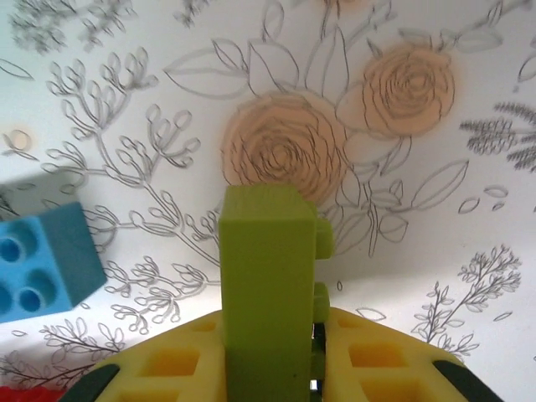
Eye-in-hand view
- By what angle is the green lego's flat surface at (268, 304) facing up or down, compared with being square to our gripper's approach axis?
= Up by 11 degrees.
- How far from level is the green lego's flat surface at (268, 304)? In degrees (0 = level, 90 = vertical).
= 8 degrees.
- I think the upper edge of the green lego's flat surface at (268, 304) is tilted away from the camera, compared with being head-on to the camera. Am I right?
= No.
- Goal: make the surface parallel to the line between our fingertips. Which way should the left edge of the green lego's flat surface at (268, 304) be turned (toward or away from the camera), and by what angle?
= Turn it away from the camera by 2 degrees.
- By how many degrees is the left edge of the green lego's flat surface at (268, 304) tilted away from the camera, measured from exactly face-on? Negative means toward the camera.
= -2
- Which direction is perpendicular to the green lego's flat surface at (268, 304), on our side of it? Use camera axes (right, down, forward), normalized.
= x=0.04, y=0.25, z=-0.97
